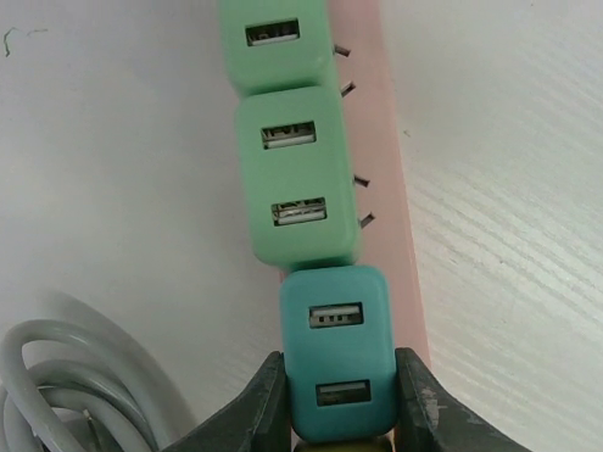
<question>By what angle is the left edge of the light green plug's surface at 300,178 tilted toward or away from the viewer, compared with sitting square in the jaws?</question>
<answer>1° away from the viewer</answer>
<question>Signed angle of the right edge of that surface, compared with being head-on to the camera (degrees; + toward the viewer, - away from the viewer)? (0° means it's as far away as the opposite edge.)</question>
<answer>7</answer>
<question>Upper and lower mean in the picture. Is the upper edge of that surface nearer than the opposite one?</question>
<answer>nope</answer>
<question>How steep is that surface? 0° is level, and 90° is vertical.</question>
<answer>1°</answer>
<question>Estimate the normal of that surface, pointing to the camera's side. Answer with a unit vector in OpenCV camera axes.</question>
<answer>x=-0.12, y=-0.11, z=-0.99</answer>
